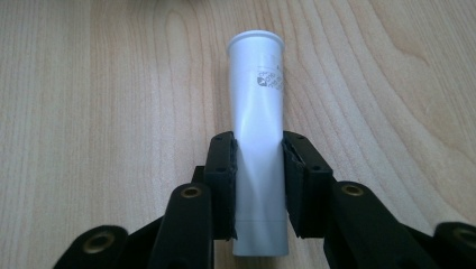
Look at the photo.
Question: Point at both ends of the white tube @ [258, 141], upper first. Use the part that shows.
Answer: [250, 30] and [265, 256]

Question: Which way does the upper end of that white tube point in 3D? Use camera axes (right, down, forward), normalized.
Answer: x=-0.05, y=-0.97, z=0.22

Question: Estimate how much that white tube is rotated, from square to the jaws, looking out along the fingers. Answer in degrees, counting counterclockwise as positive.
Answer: 3

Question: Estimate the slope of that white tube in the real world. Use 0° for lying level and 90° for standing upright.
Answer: 4 degrees

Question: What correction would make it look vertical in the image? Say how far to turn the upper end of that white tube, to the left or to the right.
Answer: turn it right by 4 degrees

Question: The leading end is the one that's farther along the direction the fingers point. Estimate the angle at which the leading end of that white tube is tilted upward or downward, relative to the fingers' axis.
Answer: up by 59 degrees

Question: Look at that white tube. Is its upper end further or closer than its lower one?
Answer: further

